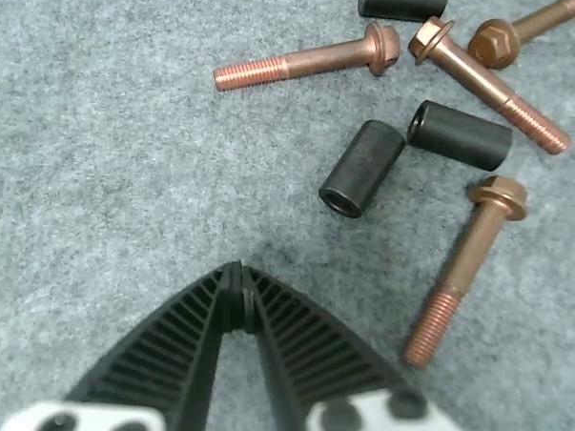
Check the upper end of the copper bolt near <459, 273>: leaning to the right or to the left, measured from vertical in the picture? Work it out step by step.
Ends: upper <510, 179>; lower <410, 364>
Result: Right.

